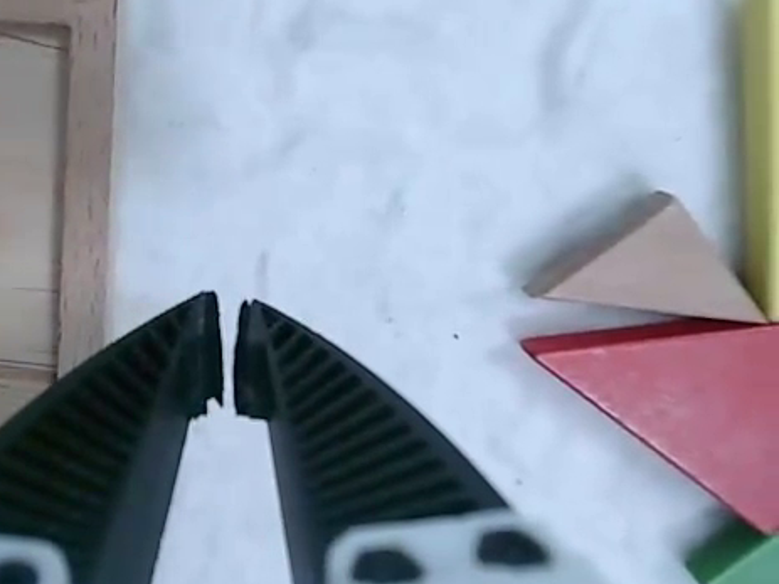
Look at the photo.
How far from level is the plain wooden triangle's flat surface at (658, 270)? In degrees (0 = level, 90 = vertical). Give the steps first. Normal (right, down, forward): (0.14, 0.31, -0.94)
Up: (0.14, 0.31, -0.94)
Result: 1°
